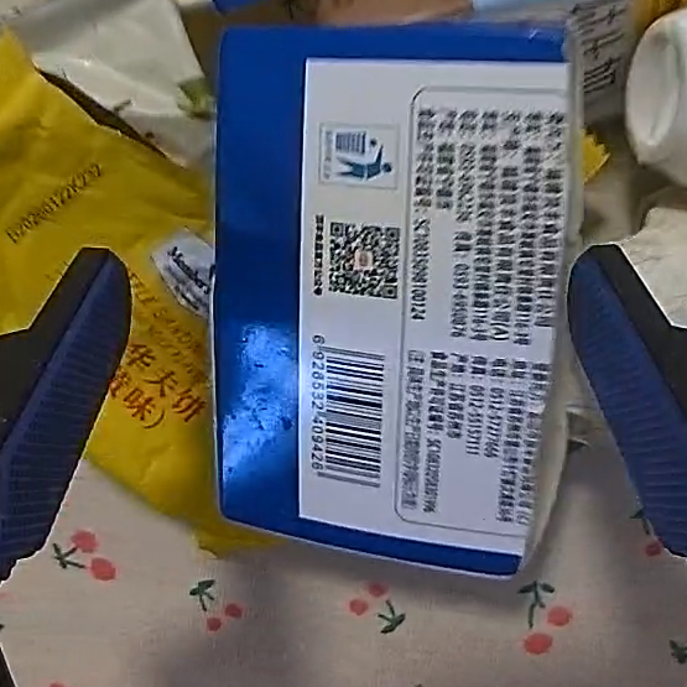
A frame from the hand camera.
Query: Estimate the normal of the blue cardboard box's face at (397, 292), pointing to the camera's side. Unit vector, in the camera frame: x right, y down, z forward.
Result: (-0.40, 0.29, -0.87)
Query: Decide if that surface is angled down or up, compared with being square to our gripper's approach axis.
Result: Up.
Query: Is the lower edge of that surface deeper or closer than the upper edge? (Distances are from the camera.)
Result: Deeper.
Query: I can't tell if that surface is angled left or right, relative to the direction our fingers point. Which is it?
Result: Left.
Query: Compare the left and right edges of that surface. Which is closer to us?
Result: Right.
